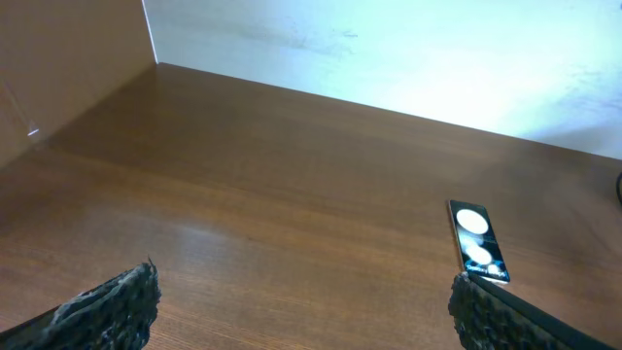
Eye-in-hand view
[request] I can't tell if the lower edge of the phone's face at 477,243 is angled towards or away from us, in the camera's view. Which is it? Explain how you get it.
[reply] Normal (right, down, forward): x=0.15, y=-0.74, z=-0.66
Result: Towards.
